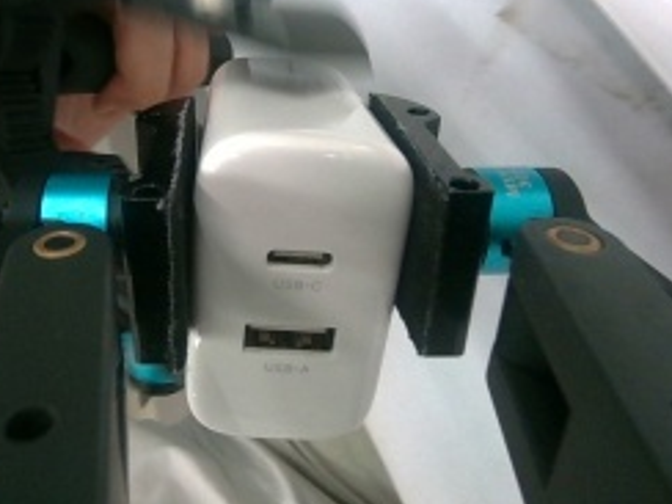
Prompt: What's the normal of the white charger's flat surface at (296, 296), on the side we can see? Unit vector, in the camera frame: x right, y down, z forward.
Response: [0.14, 0.44, -0.89]

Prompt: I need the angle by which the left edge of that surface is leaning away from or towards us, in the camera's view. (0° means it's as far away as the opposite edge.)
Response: 5° towards

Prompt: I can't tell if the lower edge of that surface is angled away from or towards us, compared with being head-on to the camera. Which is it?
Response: away

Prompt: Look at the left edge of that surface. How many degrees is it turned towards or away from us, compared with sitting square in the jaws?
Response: 1° away

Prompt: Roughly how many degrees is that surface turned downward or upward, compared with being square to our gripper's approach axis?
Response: 2° down

